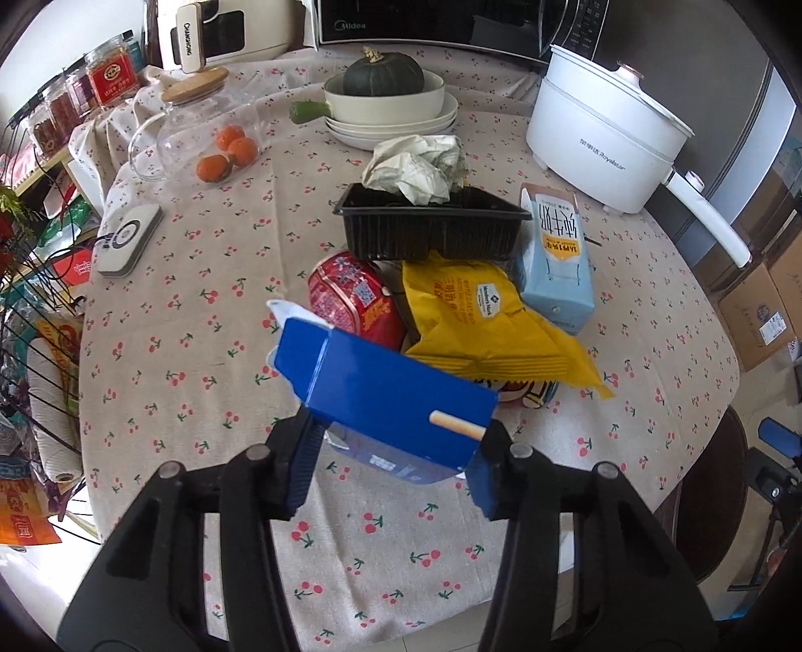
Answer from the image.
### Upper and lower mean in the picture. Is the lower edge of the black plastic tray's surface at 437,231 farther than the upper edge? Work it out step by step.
Normal (right, down, forward): x=0.05, y=0.60, z=-0.80
Result: Yes.

